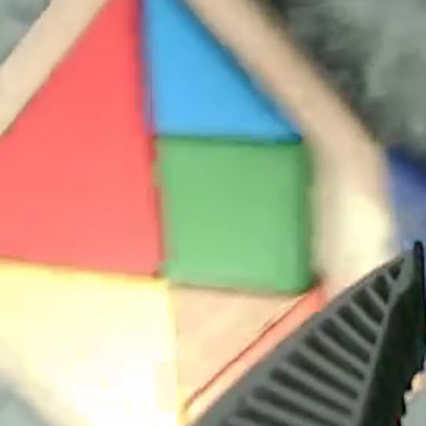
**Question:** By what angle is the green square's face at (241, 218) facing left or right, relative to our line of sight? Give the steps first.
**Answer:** Normal (right, down, forward): [-0.50, 0.29, -0.82]
Result: Left by 29°

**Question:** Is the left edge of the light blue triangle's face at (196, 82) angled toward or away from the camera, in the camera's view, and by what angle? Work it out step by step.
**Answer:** Normal (right, down, forward): [-0.48, 0.27, -0.84]
Result: Away from the camera by 30°

